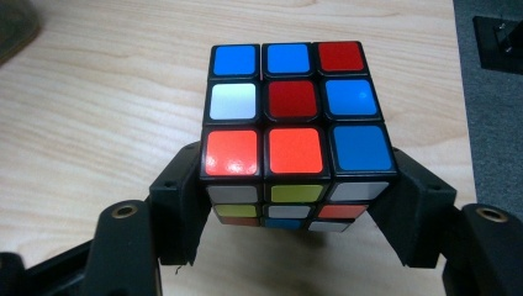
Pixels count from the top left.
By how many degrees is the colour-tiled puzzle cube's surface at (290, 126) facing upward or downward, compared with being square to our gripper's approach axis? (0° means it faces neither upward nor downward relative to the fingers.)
43 deg up

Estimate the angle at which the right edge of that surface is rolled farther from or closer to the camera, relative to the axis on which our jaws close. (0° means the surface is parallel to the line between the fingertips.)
2 deg closer

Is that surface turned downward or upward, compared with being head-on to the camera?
up

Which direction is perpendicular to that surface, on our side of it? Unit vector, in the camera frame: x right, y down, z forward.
x=-0.03, y=-0.42, z=-0.91

